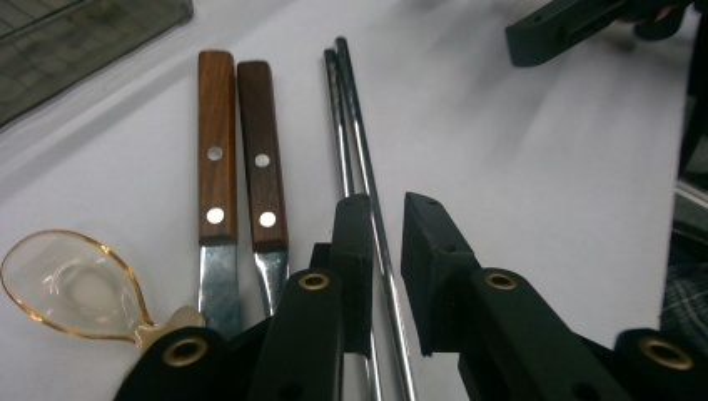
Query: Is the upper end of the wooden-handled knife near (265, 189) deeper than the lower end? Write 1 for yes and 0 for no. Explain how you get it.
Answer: Ends: upper (252, 61); lower (278, 313)
Axis, lower to upper (right, down, forward): [-0.19, -0.89, 0.42]
Result: 1
